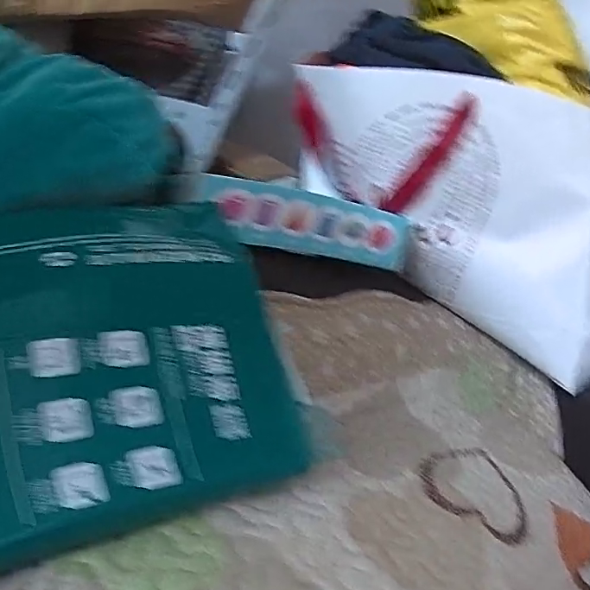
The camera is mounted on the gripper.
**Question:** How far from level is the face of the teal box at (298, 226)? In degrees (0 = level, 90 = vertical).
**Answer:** 75 degrees.

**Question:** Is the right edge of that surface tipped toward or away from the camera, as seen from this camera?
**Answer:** Away.

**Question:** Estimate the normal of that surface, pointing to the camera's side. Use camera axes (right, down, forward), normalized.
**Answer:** (0.43, 0.26, -0.86)

